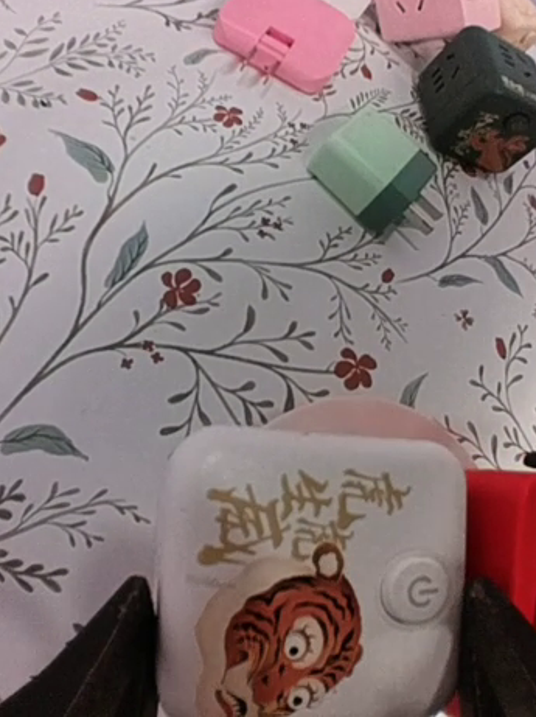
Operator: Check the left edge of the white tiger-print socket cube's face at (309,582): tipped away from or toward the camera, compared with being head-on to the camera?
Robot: Toward.
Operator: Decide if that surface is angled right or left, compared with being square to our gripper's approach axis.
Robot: Right.
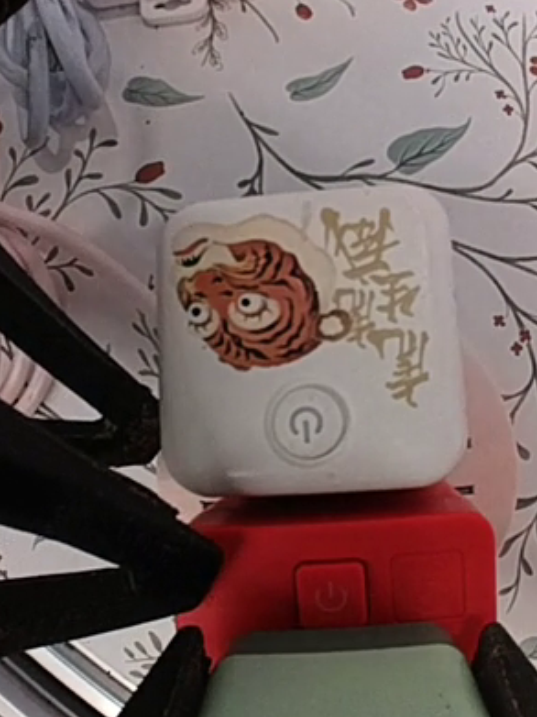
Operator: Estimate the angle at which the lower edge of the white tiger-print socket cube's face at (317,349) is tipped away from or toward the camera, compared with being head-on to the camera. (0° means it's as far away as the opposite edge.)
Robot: Toward by 6 degrees.
